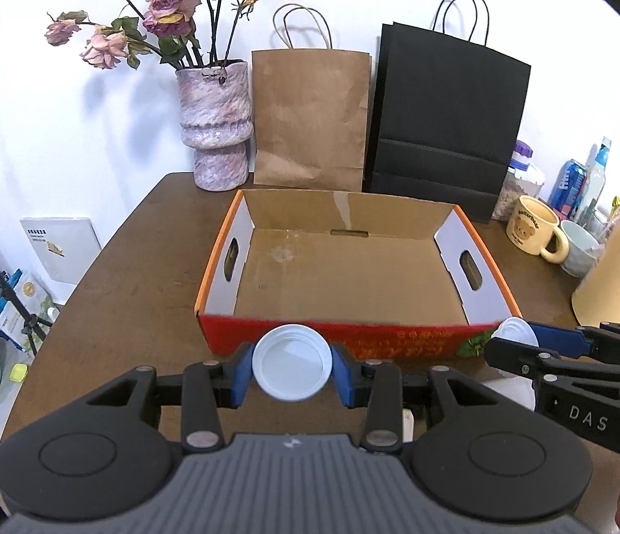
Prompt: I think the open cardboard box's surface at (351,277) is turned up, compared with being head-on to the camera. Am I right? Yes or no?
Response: Yes

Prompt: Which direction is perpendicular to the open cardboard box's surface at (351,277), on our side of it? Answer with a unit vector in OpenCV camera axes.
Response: (0.06, -0.72, -0.69)

